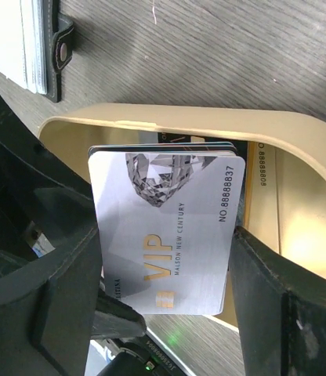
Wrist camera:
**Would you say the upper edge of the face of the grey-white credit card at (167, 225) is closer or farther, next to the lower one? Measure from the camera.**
closer

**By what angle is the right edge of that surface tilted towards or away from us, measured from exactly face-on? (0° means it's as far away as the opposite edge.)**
towards by 3 degrees

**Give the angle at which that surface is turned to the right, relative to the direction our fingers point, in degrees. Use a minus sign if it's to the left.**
-2

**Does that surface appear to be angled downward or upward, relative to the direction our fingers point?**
up

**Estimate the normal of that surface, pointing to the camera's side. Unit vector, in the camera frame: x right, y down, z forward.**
[-0.06, 0.52, -0.85]

